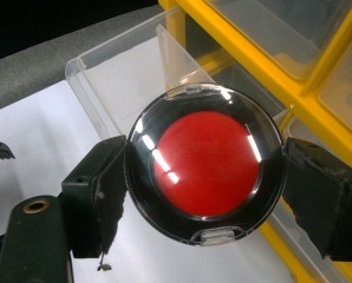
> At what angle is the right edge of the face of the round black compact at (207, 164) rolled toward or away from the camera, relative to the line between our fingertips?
toward the camera by 2 deg
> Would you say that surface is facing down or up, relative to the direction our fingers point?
up
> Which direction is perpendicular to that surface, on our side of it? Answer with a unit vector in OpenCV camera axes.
x=-0.03, y=-0.06, z=-1.00
